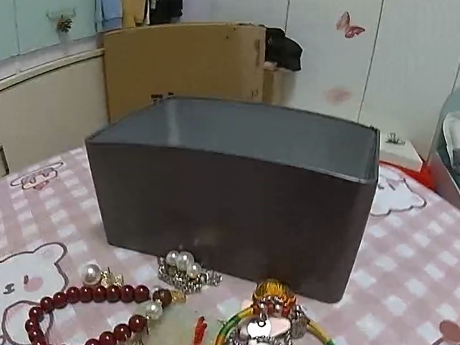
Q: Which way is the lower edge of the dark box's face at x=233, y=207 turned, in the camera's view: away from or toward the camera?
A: away
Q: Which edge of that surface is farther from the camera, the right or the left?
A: left
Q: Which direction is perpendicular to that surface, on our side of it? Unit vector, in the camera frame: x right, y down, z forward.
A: (-0.33, 0.37, -0.87)
